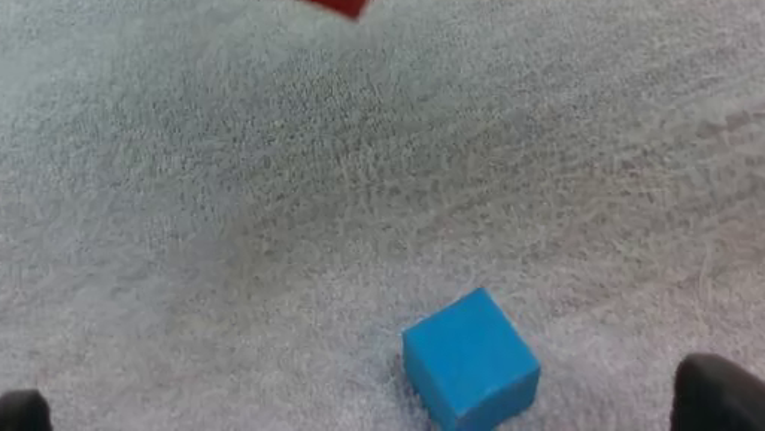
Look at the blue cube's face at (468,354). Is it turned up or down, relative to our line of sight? up
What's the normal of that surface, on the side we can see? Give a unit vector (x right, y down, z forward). [-0.11, -0.47, -0.88]
